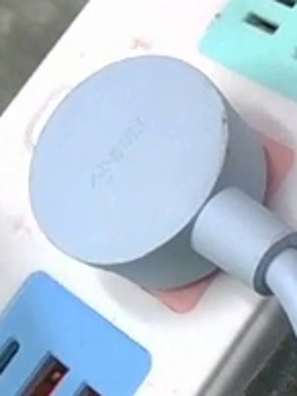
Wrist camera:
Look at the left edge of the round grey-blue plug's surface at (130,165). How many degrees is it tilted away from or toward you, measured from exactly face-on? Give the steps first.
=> Normal (right, down, forward): [-0.44, -0.33, -0.83]
Result: 30 degrees away from me.
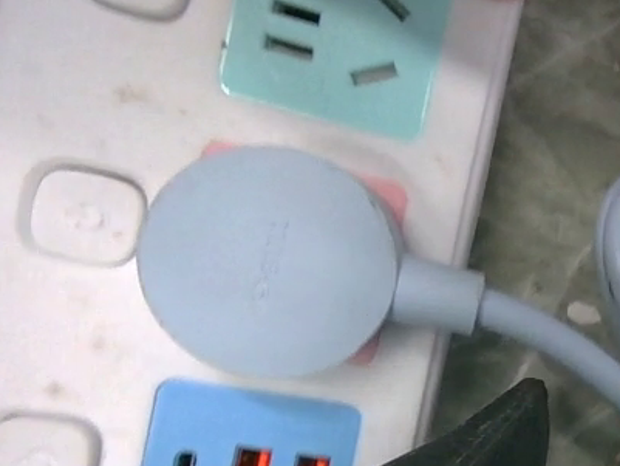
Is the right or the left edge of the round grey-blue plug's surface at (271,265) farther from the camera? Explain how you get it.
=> Normal (right, down, forward): [-0.16, -0.03, -0.99]
Result: The left edge.
